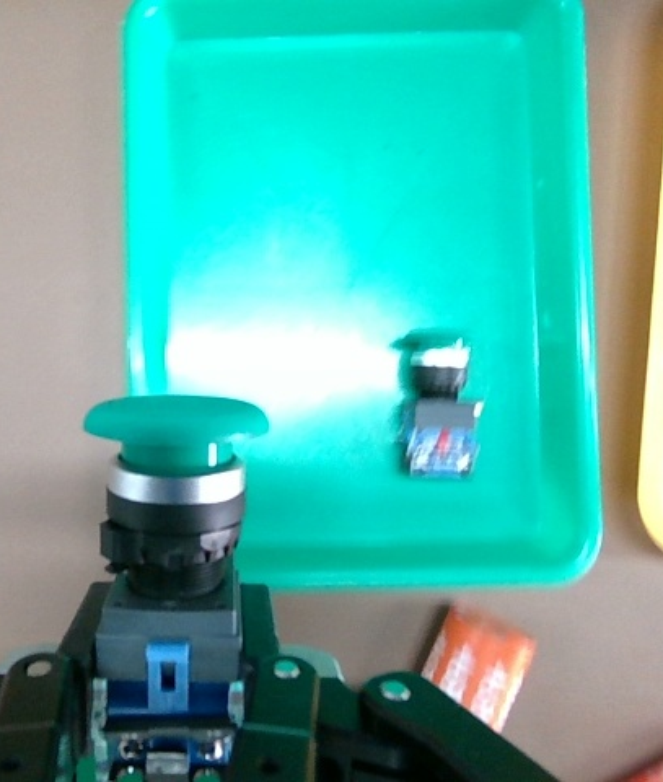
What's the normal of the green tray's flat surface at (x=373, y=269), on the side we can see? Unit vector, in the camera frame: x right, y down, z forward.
x=0.15, y=-0.02, z=-0.99
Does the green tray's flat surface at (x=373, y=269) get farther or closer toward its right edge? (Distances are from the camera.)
farther
